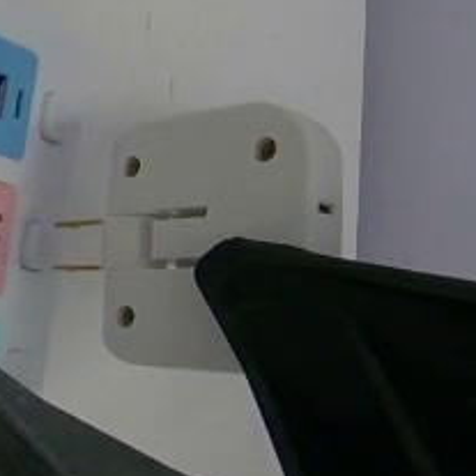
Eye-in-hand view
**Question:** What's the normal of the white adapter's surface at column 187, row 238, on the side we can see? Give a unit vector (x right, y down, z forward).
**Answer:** (-0.50, -0.16, -0.85)

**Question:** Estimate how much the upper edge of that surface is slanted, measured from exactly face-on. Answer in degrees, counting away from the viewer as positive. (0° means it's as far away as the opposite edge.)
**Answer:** 11

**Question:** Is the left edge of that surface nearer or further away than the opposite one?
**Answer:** further away

